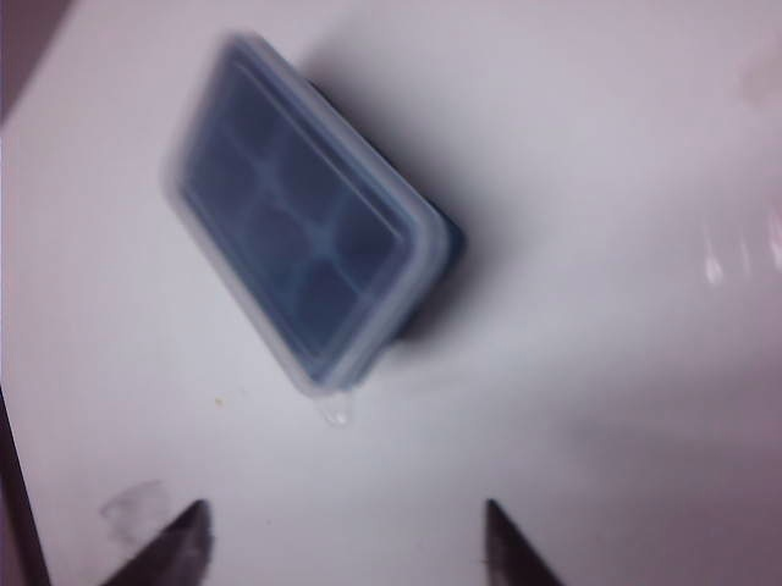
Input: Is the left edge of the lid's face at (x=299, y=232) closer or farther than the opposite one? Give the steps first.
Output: Normal (right, down, forward): x=-0.67, y=0.10, z=-0.74
Result: Farther.
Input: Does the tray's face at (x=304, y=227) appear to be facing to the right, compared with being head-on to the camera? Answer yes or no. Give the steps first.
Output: Normal (right, down, forward): x=-0.67, y=0.10, z=-0.74
Result: No.
